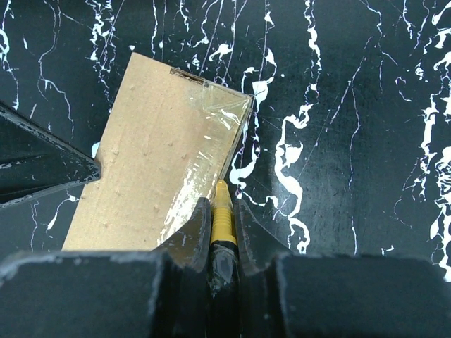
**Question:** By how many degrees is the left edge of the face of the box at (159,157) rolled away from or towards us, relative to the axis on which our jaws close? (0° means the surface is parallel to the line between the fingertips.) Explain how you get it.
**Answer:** Normal (right, down, forward): (-0.11, 0.05, -0.99)
Line between the fingertips: (1.00, -0.01, -0.01)
Result: 5 deg away.

